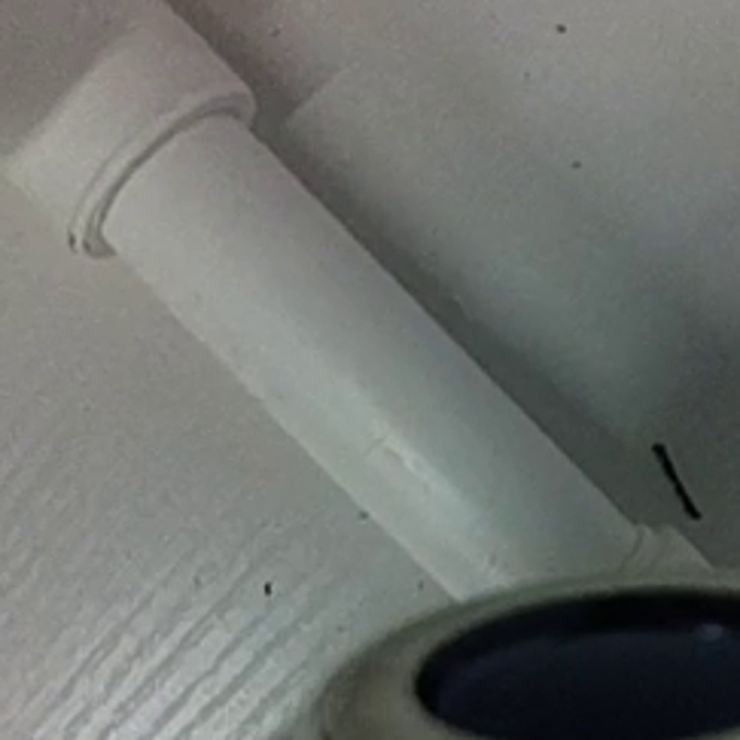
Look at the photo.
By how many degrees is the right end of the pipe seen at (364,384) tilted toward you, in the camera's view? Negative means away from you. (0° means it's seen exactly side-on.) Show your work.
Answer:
Ends: right (591,601); left (141,162)
Axis, left to right (right, down, forward): [0.72, 0.69, -0.06]
Result: 3
